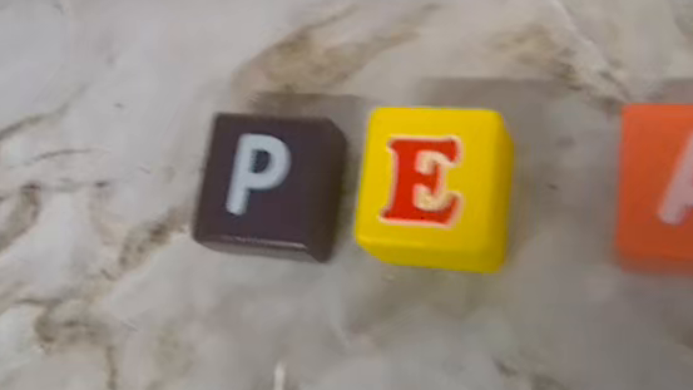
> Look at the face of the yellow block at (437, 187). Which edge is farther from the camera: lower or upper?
The upper edge
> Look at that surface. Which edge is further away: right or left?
The left edge
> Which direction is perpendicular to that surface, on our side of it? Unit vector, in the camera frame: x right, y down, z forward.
[-0.32, -0.27, -0.91]
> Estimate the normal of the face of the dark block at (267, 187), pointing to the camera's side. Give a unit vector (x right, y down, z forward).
[-0.33, -0.27, -0.90]
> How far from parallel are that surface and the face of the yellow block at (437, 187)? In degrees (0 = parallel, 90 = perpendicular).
1°
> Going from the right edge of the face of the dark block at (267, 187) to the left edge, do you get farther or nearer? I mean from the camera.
Farther
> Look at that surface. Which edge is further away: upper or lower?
The upper edge
